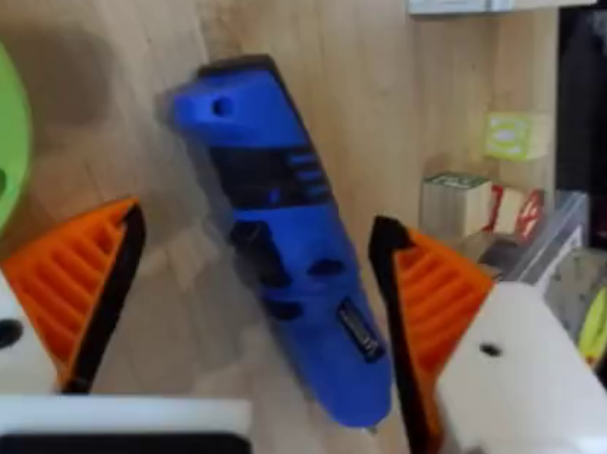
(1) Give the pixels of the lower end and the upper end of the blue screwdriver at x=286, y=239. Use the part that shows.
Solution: x=369, y=427 and x=210, y=64
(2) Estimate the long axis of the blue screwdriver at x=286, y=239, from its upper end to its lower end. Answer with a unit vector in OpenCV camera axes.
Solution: x=0.32, y=0.78, z=0.54
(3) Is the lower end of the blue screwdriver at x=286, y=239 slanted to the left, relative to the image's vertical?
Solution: No.
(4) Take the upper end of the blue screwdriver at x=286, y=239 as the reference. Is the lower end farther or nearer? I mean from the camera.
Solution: Farther.
